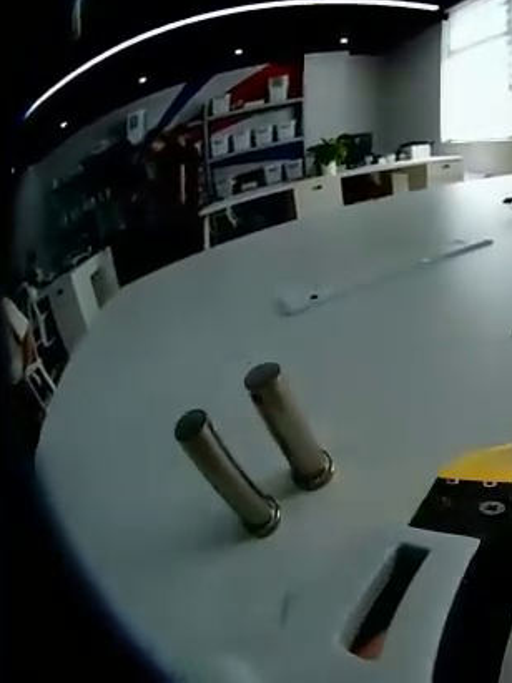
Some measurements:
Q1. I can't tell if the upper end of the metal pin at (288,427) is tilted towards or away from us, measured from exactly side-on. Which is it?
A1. towards us

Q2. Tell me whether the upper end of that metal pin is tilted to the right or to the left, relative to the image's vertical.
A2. to the left

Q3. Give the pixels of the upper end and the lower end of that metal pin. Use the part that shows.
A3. (259,365) and (323,485)

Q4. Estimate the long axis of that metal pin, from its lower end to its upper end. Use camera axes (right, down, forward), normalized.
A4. x=-0.34, y=-0.85, z=-0.41

